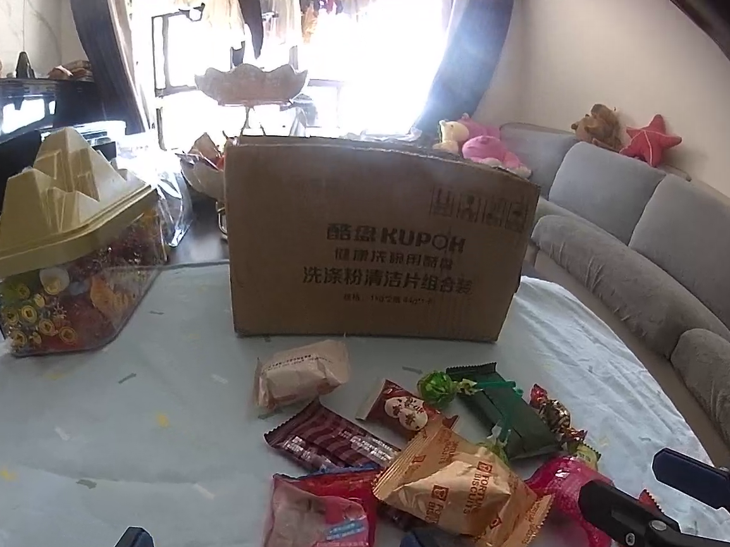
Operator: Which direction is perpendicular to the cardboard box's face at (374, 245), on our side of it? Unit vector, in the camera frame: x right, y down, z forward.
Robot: x=0.19, y=0.41, z=-0.89
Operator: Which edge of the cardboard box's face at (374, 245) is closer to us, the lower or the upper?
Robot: upper
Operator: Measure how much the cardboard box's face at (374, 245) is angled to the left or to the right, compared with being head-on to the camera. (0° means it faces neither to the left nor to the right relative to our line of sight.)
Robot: right by 14°
